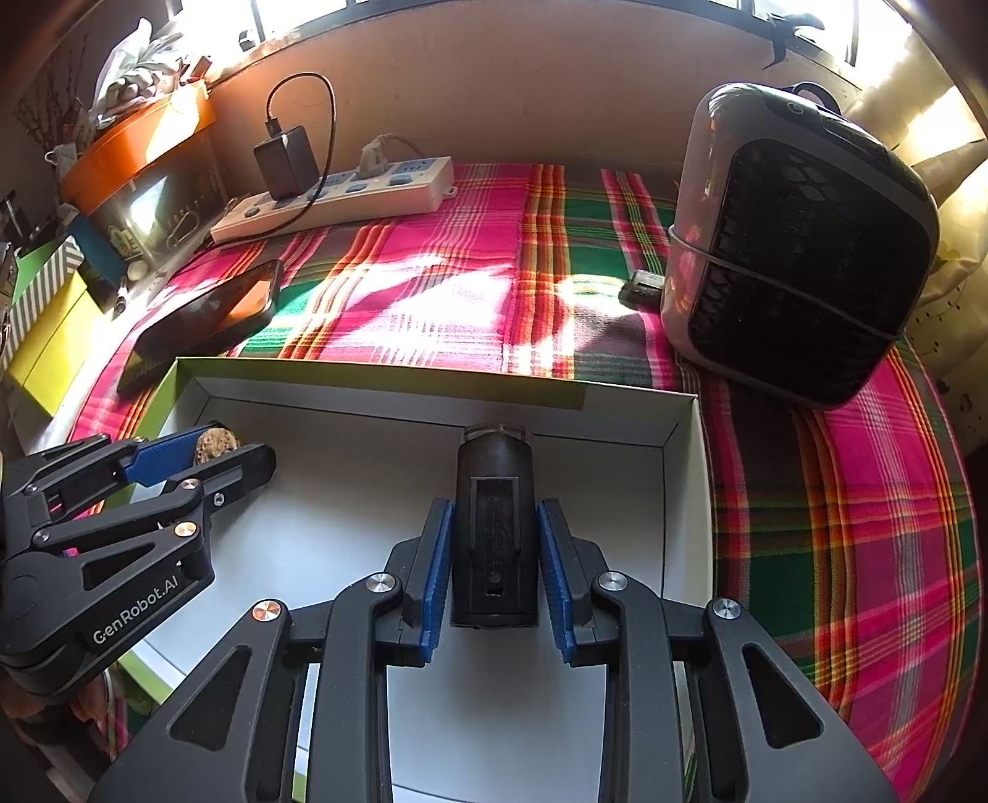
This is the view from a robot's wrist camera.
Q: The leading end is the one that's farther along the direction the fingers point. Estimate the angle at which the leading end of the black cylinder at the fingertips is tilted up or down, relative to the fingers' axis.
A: 46 deg up.
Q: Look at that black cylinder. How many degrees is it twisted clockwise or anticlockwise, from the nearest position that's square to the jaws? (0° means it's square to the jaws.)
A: 1 deg clockwise.
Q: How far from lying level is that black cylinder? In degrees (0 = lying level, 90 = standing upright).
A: 4 deg.
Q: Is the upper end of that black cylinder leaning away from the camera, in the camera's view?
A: Yes.
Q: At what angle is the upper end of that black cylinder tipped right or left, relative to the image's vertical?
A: 1 deg right.
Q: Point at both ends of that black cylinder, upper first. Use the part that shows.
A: column 496, row 424 and column 494, row 628
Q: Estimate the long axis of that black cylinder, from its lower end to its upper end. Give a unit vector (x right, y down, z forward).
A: [0.01, -0.85, 0.52]
